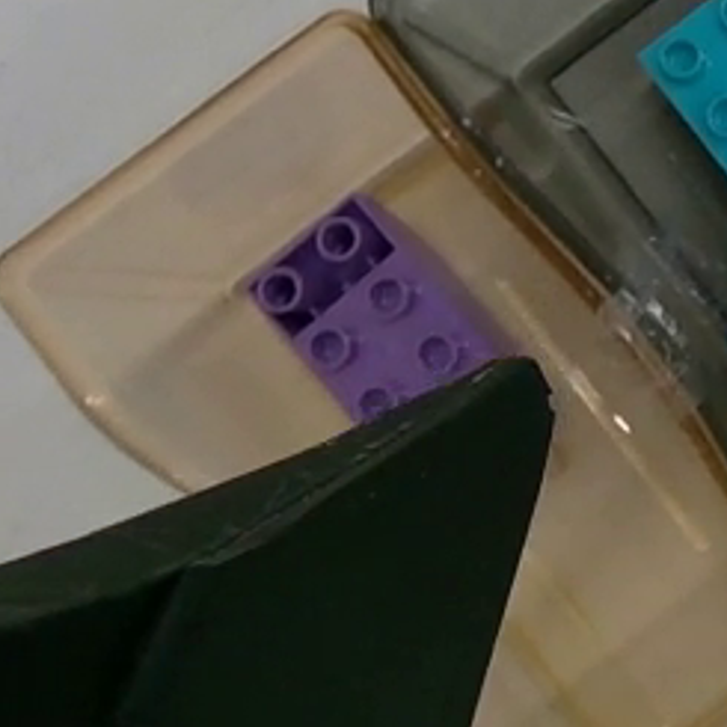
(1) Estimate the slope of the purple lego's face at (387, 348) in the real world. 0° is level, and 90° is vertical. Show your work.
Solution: Normal (right, down, forward): x=-0.42, y=-0.02, z=-0.91
Up: x=-0.41, y=0.02, z=-0.91
Result: 2 degrees
